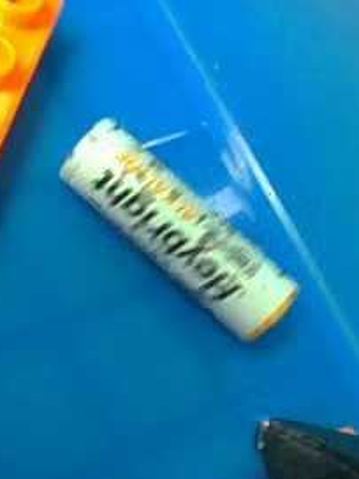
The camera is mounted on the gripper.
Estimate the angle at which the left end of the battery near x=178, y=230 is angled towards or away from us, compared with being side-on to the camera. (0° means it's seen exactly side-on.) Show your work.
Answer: Ends: left x=80, y=139; right x=277, y=323
Axis, right to left (right, down, forward): (-0.72, -0.69, -0.02)
Result: Towards by 1 deg
